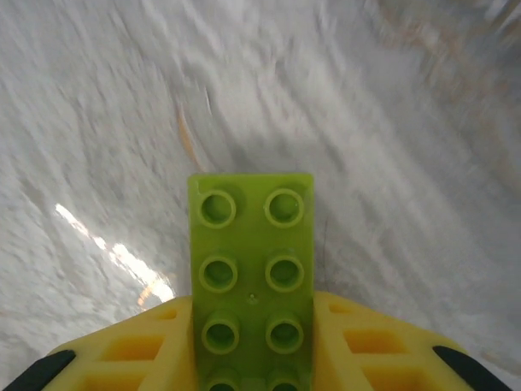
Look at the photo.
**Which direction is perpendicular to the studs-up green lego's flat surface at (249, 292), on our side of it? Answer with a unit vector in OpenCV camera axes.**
[0.03, 0.10, -0.99]

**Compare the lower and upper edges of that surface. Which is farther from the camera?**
lower

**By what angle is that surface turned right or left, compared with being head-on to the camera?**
0°

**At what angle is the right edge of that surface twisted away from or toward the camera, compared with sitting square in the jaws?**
0°

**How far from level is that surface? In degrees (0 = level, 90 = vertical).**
1°

